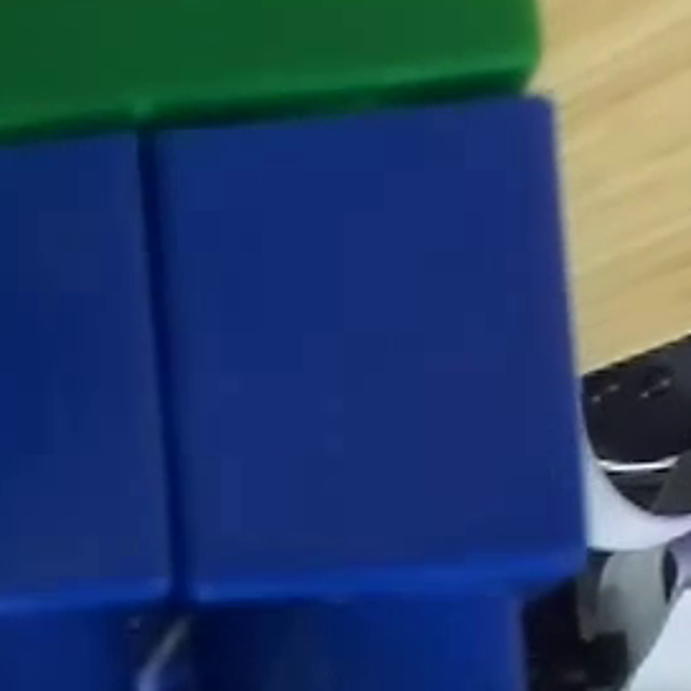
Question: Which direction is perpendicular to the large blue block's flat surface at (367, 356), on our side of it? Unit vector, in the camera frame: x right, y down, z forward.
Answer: [0.16, -0.21, -0.97]

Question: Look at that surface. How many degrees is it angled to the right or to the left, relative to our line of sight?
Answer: 10° right

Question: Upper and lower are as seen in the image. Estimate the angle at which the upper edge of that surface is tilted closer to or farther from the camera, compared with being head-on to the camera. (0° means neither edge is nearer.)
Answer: 12° farther

